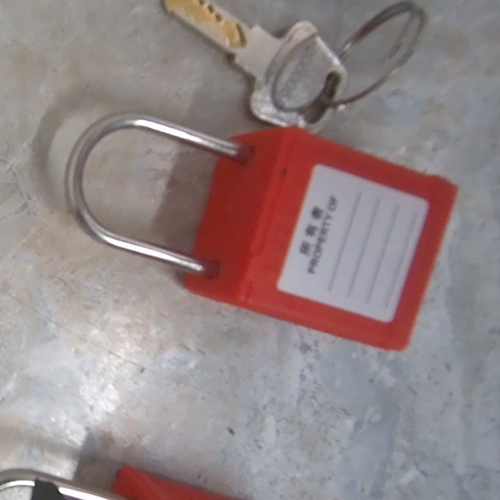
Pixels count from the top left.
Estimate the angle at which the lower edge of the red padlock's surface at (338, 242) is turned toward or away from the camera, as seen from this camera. away by 8°
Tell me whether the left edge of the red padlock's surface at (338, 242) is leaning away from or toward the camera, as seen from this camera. toward
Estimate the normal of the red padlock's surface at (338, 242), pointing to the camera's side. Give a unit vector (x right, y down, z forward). [0.64, 0.11, -0.76]
